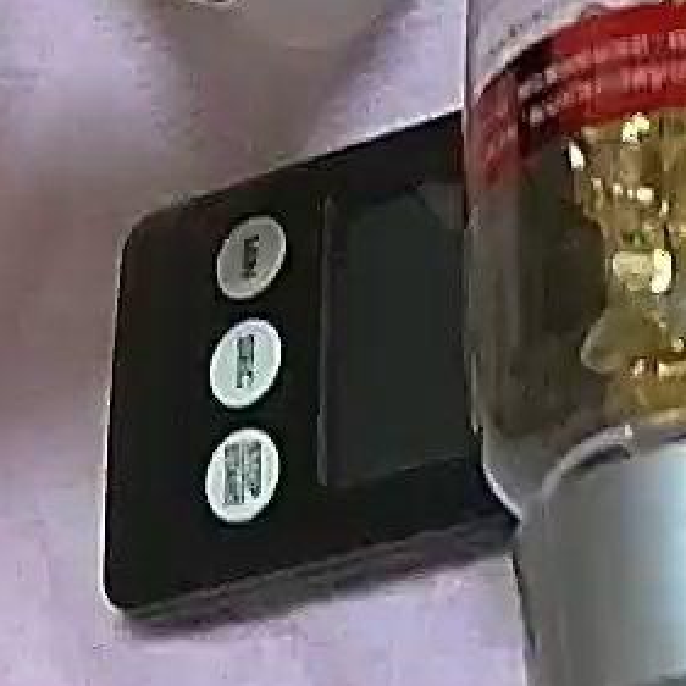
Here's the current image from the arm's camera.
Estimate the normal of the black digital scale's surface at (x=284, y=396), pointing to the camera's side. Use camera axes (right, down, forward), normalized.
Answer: [-0.50, -0.42, -0.76]
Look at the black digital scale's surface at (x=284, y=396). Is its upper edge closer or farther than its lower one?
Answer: Farther.
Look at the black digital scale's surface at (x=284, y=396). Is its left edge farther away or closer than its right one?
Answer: Farther away.
